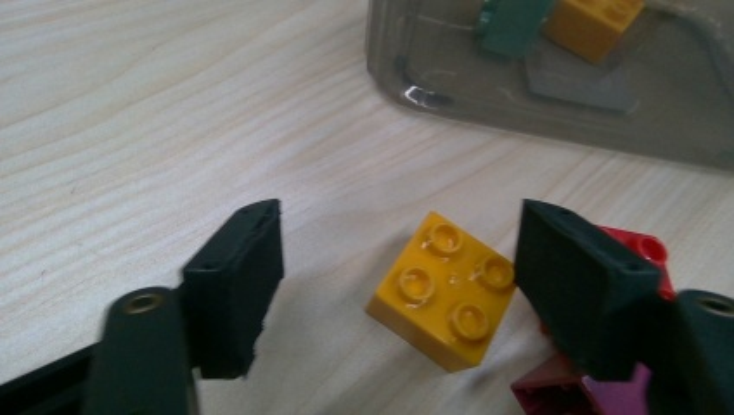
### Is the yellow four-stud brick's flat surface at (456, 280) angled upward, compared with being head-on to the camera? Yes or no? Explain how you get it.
Normal (right, down, forward): (0.09, -0.44, -0.89)
Result: yes

